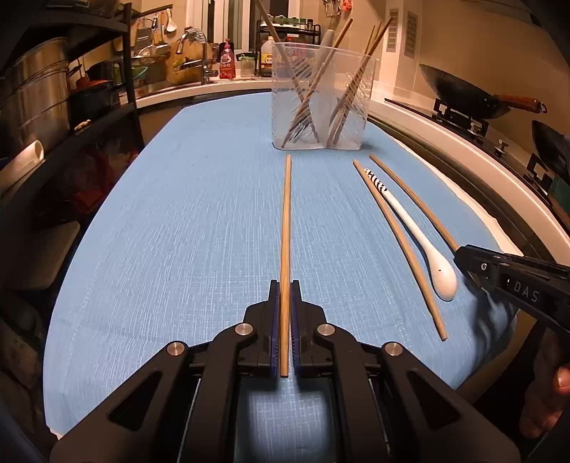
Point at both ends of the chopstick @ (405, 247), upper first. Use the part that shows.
(353, 160) and (444, 340)
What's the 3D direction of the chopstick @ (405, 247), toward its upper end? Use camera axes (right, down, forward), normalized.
[-0.04, -0.69, 0.72]
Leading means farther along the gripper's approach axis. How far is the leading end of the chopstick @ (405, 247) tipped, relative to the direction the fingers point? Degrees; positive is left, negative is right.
2
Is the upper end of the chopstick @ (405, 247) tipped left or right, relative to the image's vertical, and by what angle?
Left by 27°
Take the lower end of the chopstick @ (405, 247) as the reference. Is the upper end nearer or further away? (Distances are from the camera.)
Further away
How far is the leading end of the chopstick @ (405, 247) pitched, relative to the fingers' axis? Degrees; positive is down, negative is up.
-28
